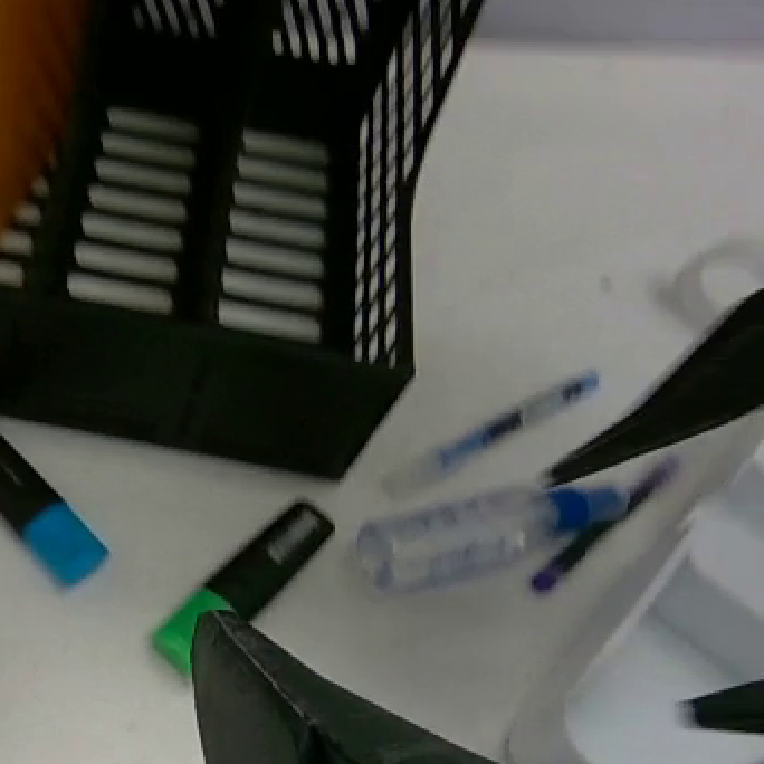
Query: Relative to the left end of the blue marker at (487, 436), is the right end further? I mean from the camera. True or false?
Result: true
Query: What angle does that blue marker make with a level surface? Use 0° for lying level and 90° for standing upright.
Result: 2 degrees
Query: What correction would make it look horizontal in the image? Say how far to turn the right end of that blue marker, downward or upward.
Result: turn it 29 degrees down
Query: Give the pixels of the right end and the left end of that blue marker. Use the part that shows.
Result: (598, 375) and (388, 491)
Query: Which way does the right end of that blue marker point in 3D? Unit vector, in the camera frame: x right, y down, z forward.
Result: x=0.69, y=-0.35, z=0.63
